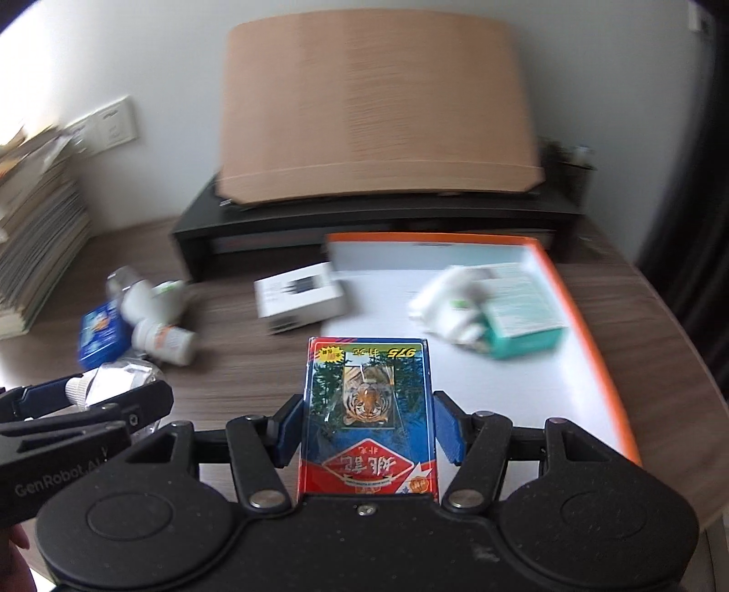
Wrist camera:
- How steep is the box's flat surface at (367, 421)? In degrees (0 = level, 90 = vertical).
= 8 degrees
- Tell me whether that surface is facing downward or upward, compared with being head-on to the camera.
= Up
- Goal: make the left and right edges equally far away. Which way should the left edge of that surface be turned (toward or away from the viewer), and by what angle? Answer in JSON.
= {"turn": "away", "degrees": 2}
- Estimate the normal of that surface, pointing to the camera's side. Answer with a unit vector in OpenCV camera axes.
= [0.02, -0.66, -0.75]
